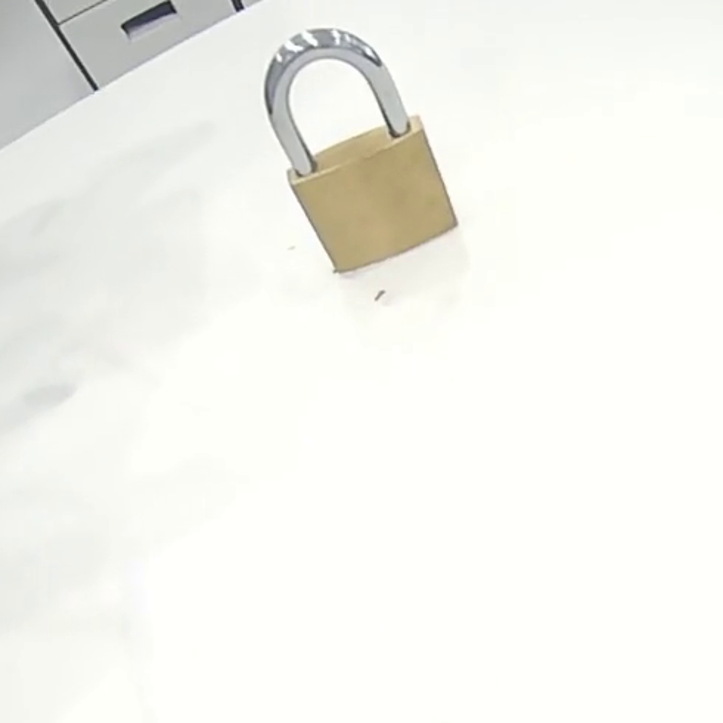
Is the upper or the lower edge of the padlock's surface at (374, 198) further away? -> lower
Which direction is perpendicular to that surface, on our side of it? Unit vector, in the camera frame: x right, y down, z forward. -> x=0.05, y=0.57, z=-0.82
